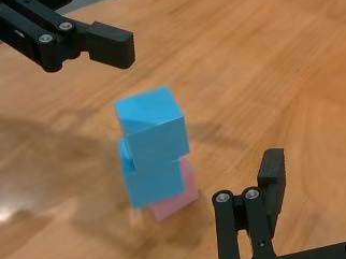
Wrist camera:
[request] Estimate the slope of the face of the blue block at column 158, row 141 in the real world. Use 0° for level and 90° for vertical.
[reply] 89 deg.
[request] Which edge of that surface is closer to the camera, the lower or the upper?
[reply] The upper edge.
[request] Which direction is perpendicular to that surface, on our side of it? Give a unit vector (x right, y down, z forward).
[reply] x=0.25, y=0.63, z=-0.74
